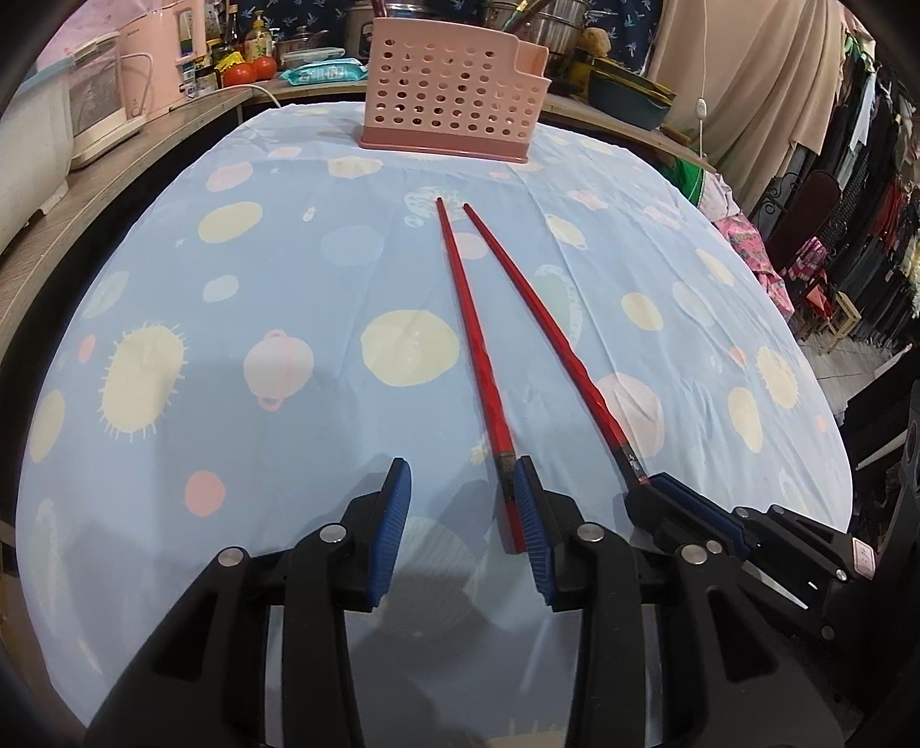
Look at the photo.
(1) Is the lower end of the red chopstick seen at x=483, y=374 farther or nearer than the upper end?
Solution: Nearer.
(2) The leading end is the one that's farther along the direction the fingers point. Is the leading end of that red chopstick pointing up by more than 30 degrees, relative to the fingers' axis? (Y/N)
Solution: Y
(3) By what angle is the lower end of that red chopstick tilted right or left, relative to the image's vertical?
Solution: 14 degrees right.
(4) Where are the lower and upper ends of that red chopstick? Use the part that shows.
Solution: x=524, y=551 and x=438, y=197
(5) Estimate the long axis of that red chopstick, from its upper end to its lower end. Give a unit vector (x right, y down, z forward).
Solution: (0.17, 0.83, -0.53)
